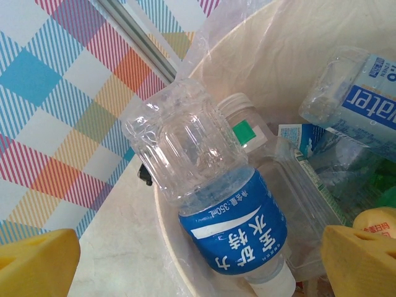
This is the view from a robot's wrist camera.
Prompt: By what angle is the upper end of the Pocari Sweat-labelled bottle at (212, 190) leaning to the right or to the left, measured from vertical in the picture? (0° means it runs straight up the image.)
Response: To the left by 36°.

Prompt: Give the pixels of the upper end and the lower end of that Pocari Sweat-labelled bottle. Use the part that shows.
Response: (145, 100) and (290, 296)

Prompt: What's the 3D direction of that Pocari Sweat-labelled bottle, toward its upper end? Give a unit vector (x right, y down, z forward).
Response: [-0.59, -0.79, 0.18]

